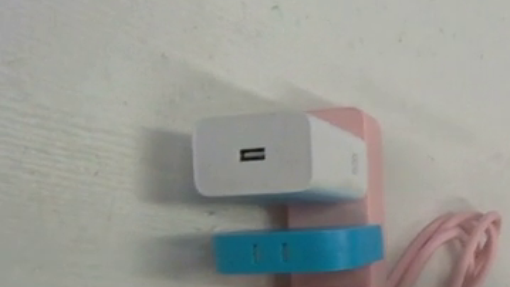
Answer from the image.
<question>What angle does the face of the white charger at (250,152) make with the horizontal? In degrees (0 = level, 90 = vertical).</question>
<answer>58 degrees</answer>
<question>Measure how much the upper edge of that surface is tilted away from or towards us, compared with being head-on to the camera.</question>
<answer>9 degrees away</answer>
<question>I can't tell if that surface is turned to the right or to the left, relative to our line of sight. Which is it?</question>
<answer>left</answer>
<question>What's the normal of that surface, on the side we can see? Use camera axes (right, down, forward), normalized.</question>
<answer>(-0.46, -0.16, -0.87)</answer>
